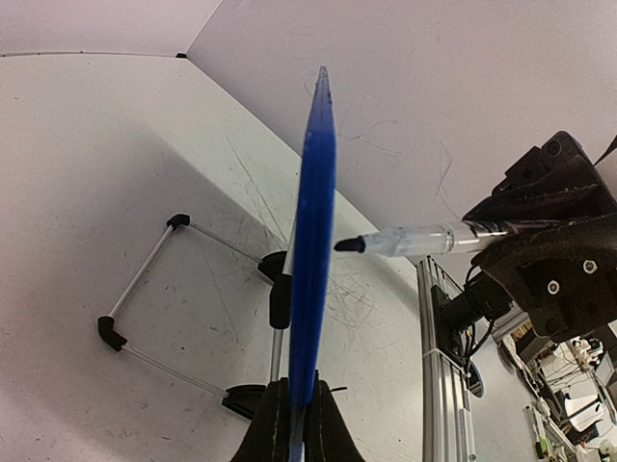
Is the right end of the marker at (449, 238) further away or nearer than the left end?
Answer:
further away
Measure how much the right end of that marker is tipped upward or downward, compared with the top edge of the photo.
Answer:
up by 7 deg
